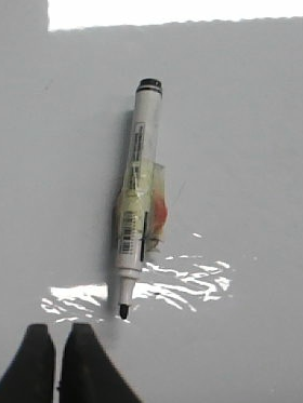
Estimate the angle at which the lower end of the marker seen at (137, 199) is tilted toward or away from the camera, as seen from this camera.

toward by 16°

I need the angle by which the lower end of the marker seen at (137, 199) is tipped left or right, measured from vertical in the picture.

left by 7°

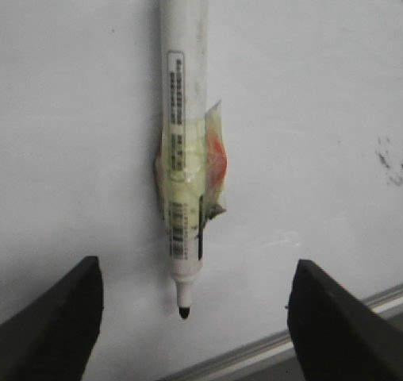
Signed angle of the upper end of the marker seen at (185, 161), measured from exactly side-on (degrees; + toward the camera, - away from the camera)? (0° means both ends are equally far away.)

23

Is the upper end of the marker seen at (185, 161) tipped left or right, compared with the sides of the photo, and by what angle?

0°

